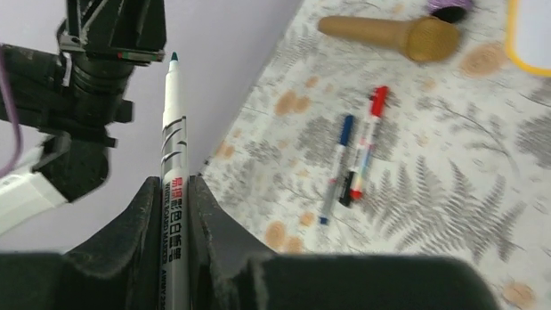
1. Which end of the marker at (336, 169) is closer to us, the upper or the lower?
lower
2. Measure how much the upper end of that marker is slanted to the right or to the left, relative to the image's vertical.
right by 13°
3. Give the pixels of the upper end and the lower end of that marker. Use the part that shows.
(349, 114) and (323, 224)
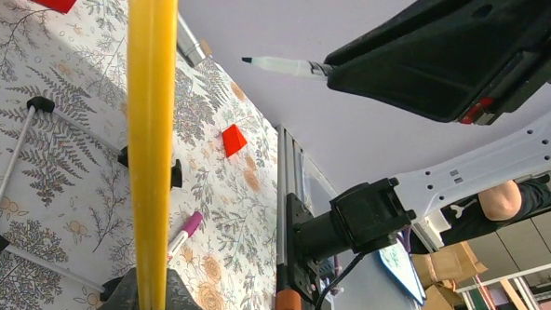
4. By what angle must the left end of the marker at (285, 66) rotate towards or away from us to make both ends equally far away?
turn it away from us by 9°
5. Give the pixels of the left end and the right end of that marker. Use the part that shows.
(241, 59) and (332, 73)
